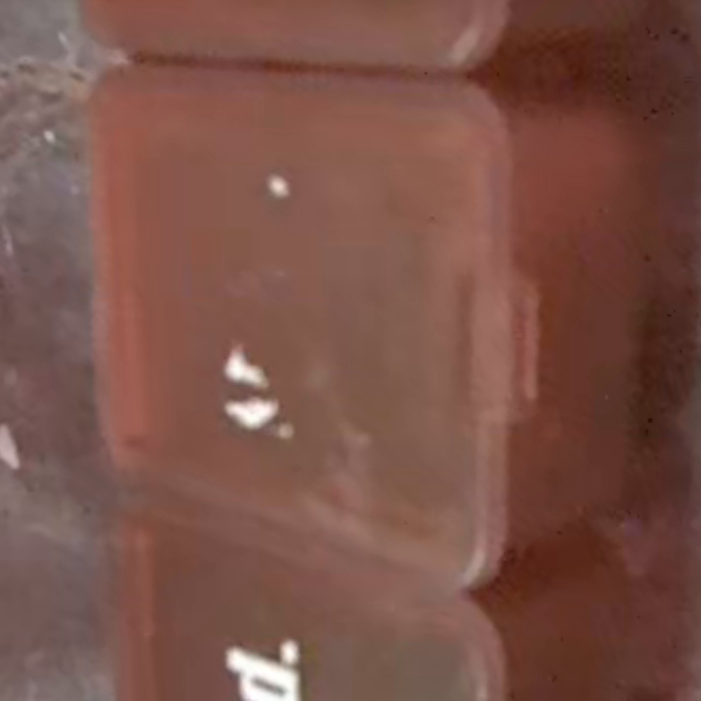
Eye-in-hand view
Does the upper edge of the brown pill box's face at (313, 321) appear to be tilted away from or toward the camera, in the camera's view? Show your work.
Normal (right, down, forward): [-0.73, 0.13, -0.68]
Result: Toward.
